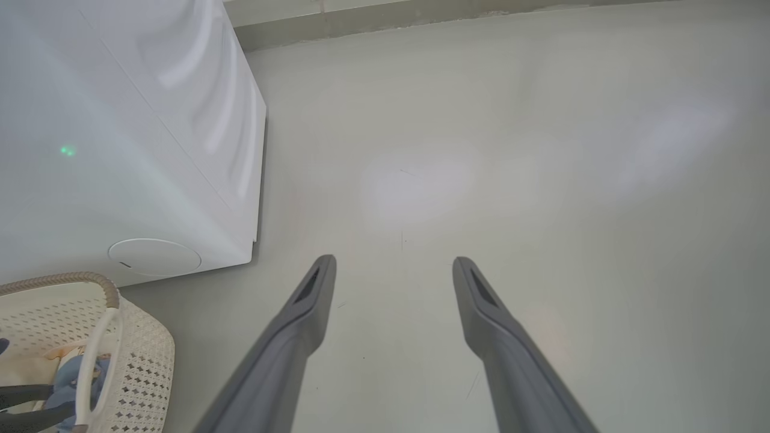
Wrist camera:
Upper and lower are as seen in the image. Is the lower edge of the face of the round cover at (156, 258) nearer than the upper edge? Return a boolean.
false
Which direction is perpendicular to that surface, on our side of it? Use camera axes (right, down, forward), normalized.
x=0.18, y=0.81, z=-0.56
